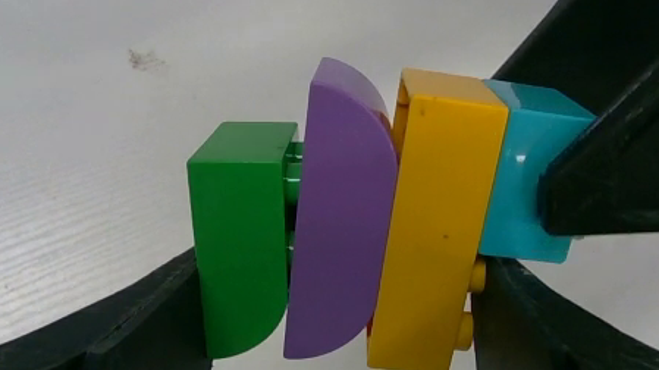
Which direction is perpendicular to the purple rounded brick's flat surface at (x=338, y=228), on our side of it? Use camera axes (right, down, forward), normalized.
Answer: (-0.06, 0.36, -0.93)
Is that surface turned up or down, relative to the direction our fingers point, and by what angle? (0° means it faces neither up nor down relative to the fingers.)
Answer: 29° up
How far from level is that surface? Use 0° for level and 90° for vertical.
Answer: 43°
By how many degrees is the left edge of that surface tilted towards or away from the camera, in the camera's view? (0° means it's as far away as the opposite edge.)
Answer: 3° away
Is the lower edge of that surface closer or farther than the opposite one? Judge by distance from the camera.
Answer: farther
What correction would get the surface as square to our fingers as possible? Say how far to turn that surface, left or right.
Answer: 0°
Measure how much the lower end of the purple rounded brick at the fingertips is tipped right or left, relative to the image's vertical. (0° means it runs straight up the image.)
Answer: 6° left
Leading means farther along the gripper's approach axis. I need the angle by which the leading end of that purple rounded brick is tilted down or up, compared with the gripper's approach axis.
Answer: 60° up
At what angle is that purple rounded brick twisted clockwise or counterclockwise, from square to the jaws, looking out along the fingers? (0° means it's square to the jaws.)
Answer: 7° clockwise
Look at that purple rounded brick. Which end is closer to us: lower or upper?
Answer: upper
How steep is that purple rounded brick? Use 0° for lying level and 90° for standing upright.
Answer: 39°
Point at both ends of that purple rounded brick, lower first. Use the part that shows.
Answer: (x=327, y=361) and (x=356, y=62)
